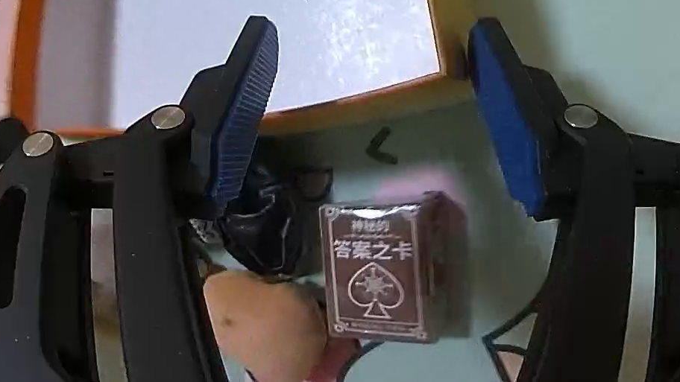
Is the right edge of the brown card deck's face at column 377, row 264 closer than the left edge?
Yes

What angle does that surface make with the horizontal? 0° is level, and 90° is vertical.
2 degrees

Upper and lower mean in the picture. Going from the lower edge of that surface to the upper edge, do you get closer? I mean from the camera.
Yes

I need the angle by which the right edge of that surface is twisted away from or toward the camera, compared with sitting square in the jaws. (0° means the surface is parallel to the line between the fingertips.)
25 degrees toward

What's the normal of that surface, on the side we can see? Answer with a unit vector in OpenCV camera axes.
(-0.47, 0.10, -0.88)

